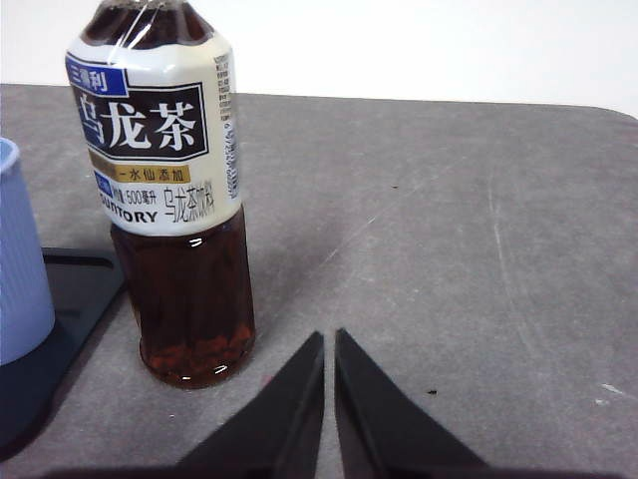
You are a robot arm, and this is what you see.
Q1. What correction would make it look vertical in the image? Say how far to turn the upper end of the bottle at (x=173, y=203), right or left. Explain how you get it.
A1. Ends: upper (x=135, y=0); lower (x=206, y=385)
Result: turn it right by 10 degrees

